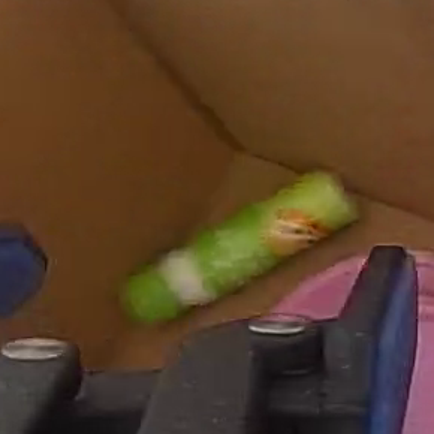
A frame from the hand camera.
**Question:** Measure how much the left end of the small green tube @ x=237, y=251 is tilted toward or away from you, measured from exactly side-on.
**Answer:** 14° away from me

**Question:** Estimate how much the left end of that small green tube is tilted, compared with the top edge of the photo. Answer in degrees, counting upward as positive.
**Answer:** -30

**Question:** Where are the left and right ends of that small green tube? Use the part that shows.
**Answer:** x=127, y=315 and x=348, y=185

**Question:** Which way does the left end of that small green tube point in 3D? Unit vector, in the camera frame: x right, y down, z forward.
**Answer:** [-0.83, 0.50, 0.24]

